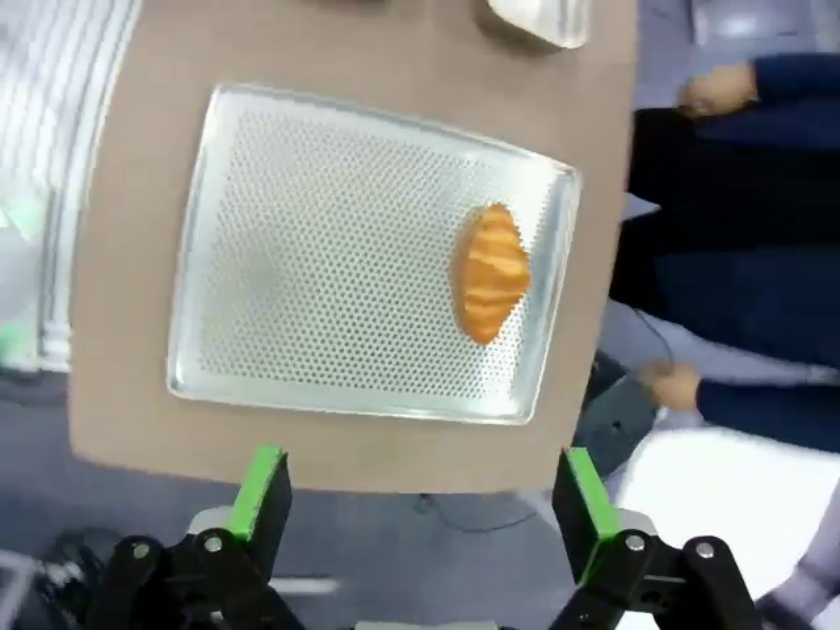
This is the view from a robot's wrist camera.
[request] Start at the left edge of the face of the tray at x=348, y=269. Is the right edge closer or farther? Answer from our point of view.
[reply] farther
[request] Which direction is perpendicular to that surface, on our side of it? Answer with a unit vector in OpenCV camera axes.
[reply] [0.32, 0.15, -0.93]
